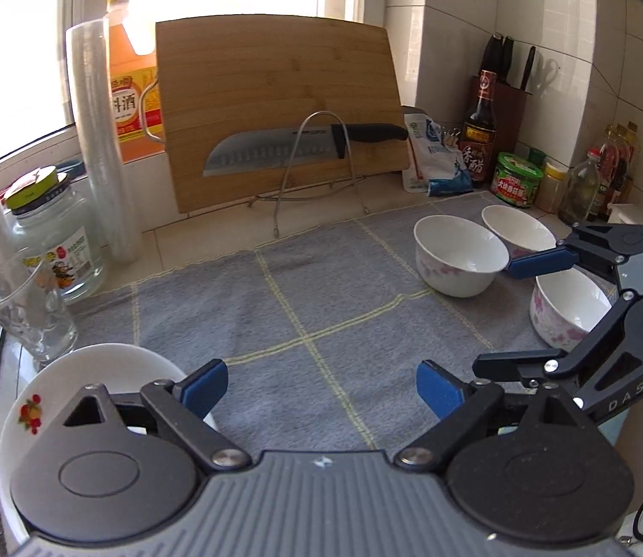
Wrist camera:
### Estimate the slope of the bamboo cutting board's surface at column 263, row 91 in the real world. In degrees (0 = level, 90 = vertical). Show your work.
Normal (right, down, forward): [0.50, 0.22, -0.84]
Up: [0.04, -0.77, -0.64]
Result: 67°.

